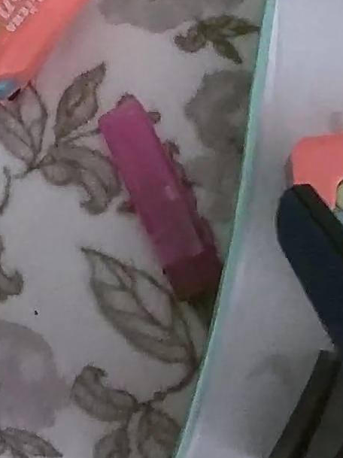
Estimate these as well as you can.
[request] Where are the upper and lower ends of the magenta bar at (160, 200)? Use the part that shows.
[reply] (112, 101) and (208, 298)
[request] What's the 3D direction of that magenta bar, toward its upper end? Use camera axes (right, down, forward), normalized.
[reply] (-0.43, -0.90, 0.05)
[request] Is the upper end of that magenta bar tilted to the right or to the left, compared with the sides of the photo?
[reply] left
